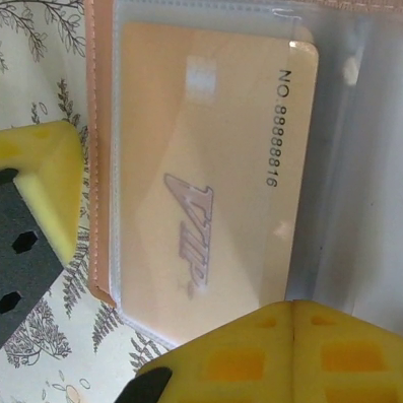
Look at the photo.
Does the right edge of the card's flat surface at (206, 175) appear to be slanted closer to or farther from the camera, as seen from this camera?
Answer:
closer
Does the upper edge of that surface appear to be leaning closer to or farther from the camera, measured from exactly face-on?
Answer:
closer
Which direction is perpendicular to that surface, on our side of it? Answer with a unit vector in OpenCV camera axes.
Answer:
x=-0.65, y=0.26, z=-0.71
